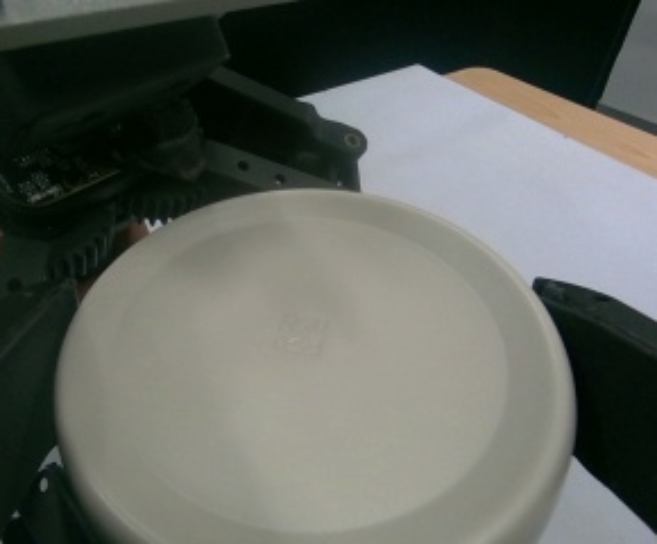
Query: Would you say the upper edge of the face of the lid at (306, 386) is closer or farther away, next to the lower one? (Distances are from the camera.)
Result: Farther away
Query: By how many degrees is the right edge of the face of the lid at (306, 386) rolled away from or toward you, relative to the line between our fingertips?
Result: Toward me by 3°
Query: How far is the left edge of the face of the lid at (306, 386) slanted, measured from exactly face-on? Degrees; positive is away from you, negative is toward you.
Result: -3
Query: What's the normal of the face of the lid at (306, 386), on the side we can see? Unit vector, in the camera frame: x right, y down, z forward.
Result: (0.07, -0.68, -0.73)
